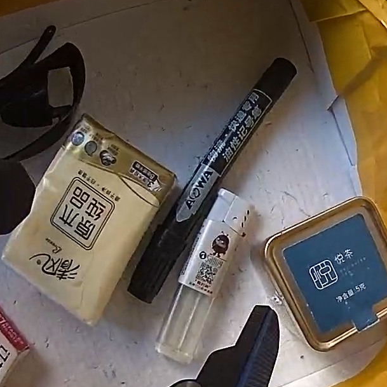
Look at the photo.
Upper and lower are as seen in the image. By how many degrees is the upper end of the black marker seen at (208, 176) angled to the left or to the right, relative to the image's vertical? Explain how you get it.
Ends: upper (288, 61); lower (138, 298)
Result: 32° to the right

